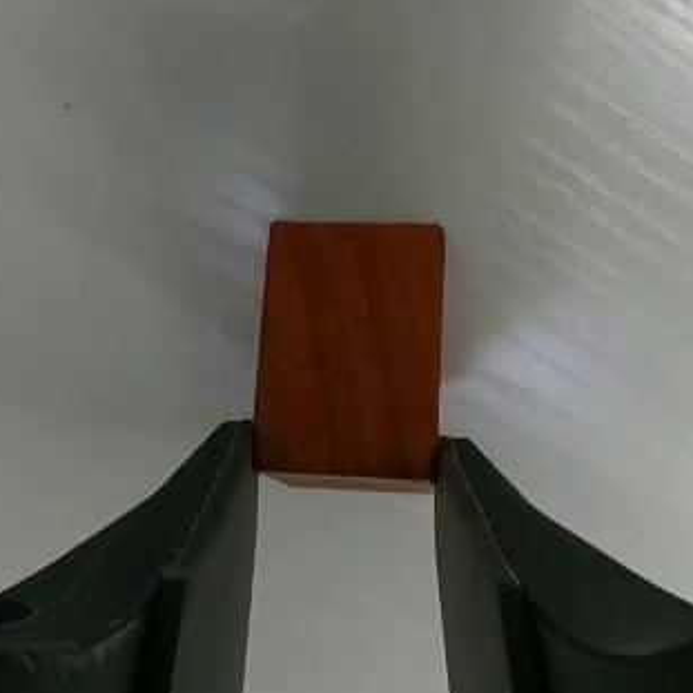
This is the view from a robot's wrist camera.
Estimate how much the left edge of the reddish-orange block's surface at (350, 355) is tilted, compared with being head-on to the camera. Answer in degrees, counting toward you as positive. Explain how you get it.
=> Normal (right, down, forward): (-0.04, -0.04, -1.00)
Result: -2
